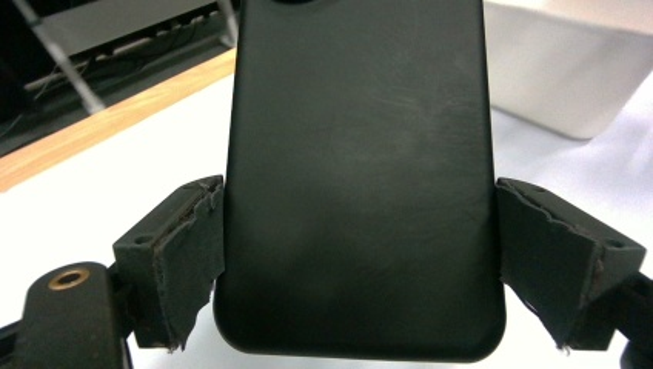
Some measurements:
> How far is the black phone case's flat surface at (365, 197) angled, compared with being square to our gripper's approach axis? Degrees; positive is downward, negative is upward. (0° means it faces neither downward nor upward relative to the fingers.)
-27
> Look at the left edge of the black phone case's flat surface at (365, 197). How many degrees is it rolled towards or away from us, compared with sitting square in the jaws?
3° away from us
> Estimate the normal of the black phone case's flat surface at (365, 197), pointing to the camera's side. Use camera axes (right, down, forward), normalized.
(-0.05, -0.17, -0.98)
